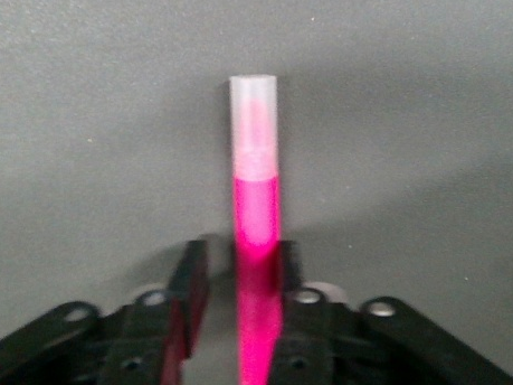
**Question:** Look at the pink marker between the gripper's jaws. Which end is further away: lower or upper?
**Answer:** the lower end

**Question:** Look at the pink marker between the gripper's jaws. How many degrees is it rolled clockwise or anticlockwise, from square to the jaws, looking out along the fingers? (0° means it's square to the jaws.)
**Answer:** anticlockwise by 1 degree

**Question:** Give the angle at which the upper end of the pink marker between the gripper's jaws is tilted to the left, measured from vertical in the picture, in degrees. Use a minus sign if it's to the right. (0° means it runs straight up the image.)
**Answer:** 2

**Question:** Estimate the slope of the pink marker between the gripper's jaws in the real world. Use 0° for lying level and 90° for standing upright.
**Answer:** 4 degrees

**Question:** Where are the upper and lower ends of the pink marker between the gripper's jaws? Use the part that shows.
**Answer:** x=250, y=76 and x=262, y=384

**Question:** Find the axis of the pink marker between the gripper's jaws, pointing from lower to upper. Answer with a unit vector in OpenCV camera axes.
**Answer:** (-0.04, -0.97, -0.26)

